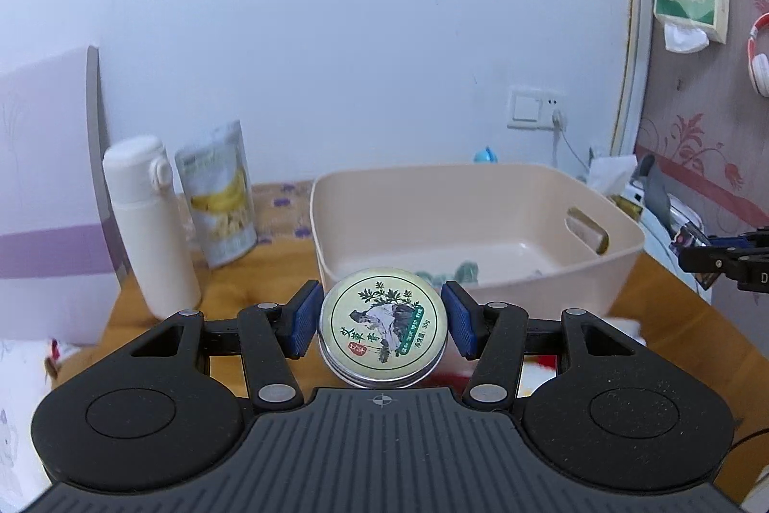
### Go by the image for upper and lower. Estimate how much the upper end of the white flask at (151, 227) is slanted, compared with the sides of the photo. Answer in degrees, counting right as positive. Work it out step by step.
Ends: upper (131, 137); lower (180, 315)
Result: -15

